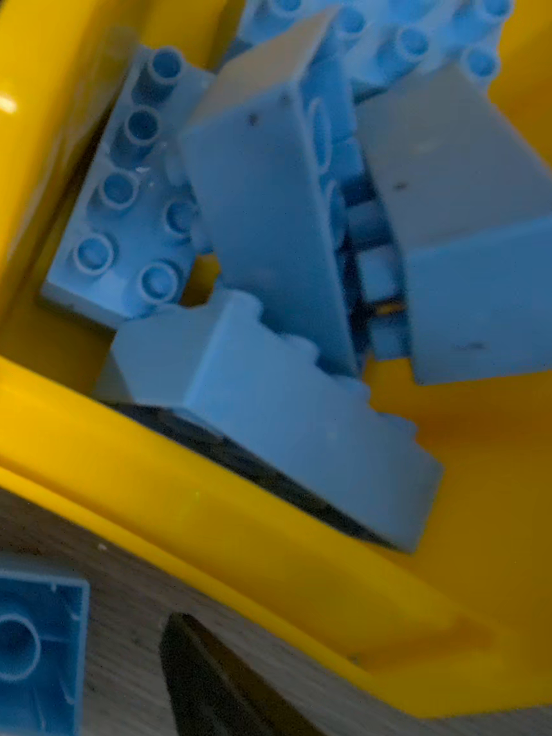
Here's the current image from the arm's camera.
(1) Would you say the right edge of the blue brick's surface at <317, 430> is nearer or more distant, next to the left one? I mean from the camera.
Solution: more distant
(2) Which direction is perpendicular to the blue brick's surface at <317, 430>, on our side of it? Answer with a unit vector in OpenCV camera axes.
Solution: [0.73, 0.03, -0.69]
